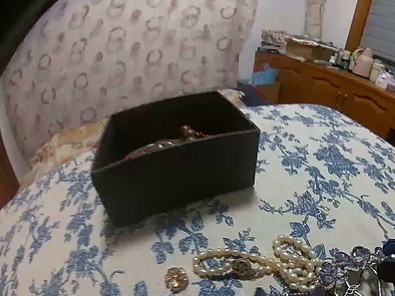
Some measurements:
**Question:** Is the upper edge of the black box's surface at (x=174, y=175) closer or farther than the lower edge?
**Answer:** closer

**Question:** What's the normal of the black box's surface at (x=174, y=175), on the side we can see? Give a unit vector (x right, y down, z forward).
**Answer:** (0.23, 0.47, -0.85)

